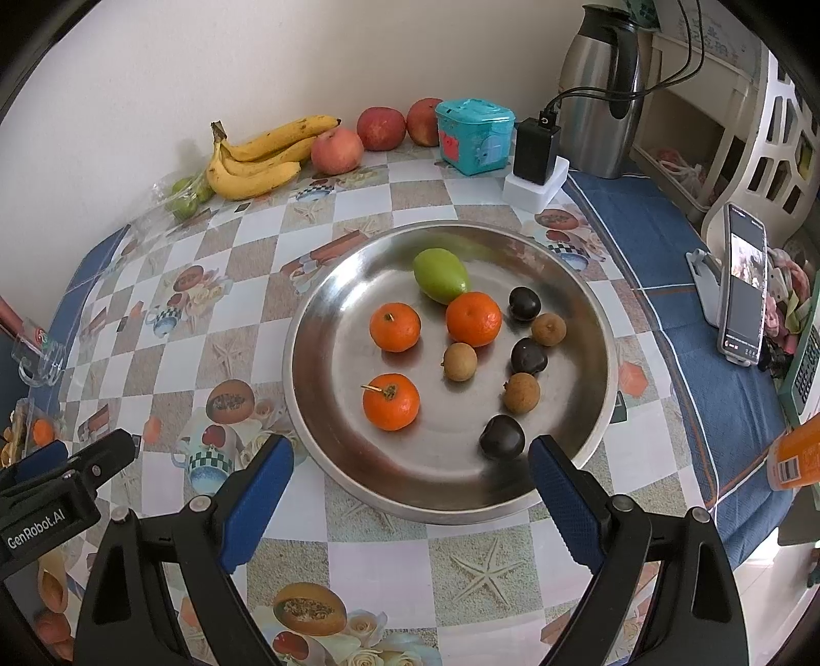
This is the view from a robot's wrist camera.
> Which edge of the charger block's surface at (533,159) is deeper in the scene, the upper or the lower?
the lower edge
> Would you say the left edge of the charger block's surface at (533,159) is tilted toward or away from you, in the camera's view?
away from me
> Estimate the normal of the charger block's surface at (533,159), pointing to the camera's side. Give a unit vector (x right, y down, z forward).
(-0.57, 0.75, -0.34)
